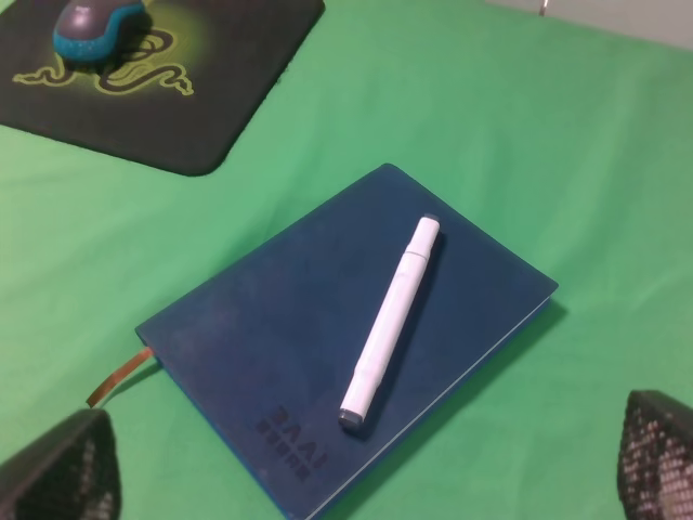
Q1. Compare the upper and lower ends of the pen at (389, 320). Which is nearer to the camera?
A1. Lower.

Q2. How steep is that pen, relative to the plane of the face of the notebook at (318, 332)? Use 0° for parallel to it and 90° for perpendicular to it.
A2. 2 degrees.

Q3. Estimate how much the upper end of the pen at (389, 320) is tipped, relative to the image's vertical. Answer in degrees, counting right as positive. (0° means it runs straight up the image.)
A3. 23

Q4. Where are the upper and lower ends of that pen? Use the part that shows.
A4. (433, 216) and (344, 428)

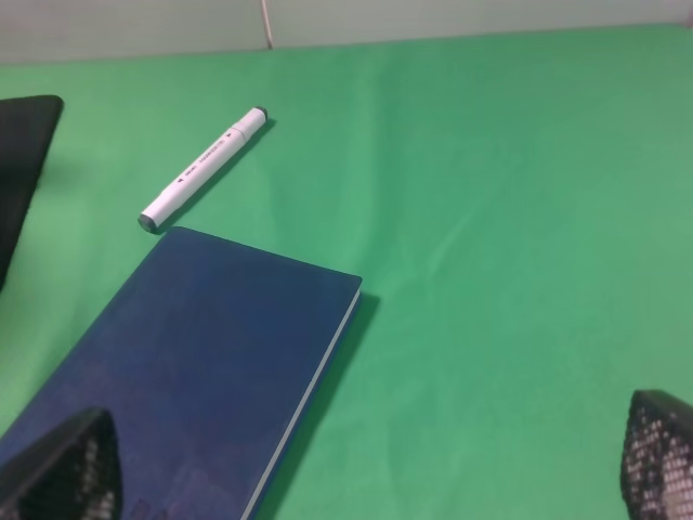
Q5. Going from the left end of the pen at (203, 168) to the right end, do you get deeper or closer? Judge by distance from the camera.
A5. Deeper.

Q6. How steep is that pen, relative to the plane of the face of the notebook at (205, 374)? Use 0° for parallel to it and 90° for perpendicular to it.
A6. 1 degree.

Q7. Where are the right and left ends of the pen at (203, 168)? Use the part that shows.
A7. (264, 111) and (141, 226)

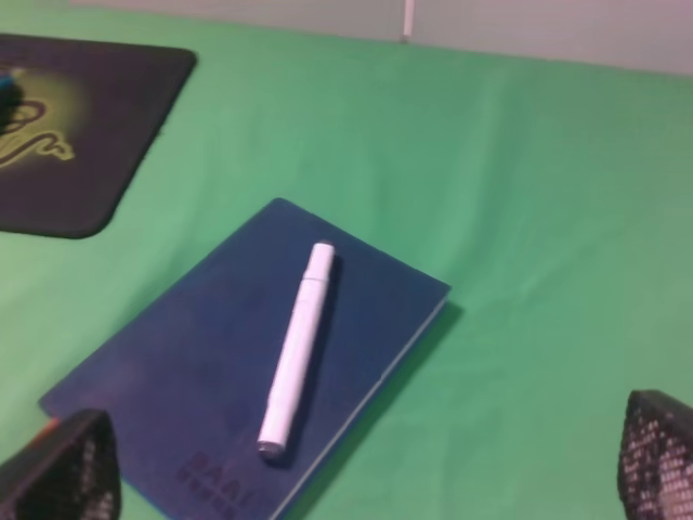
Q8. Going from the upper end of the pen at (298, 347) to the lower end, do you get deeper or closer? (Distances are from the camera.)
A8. Closer.

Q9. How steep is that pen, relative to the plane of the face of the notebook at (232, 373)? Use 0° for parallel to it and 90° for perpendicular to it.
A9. 2 degrees.

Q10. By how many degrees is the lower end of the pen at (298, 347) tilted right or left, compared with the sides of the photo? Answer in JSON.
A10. {"direction": "left", "degrees": 15}

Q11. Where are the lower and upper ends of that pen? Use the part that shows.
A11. (268, 460) and (325, 241)

